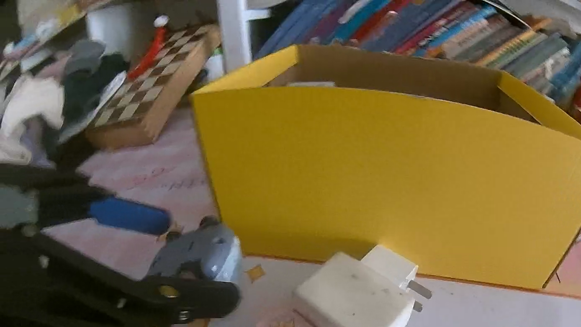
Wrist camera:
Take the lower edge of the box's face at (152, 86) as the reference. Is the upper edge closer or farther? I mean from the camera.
Farther

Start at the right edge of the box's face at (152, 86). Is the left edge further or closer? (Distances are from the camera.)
Further

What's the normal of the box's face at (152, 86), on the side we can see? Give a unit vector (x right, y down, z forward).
[-0.18, -0.60, -0.78]

